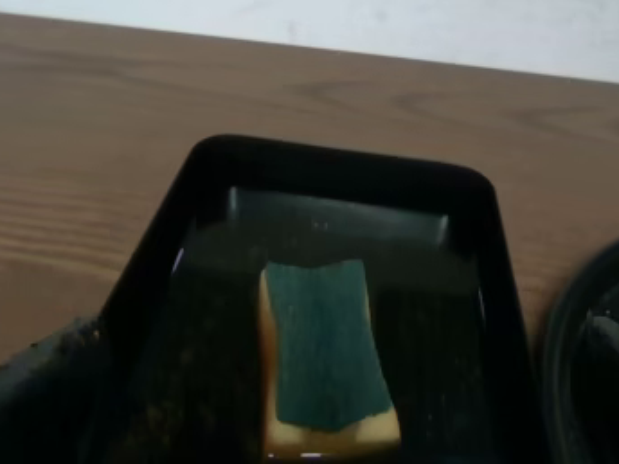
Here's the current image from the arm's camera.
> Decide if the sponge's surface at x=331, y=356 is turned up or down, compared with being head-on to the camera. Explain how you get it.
Normal (right, down, forward): x=0.03, y=-0.69, z=-0.72
Result: Up.
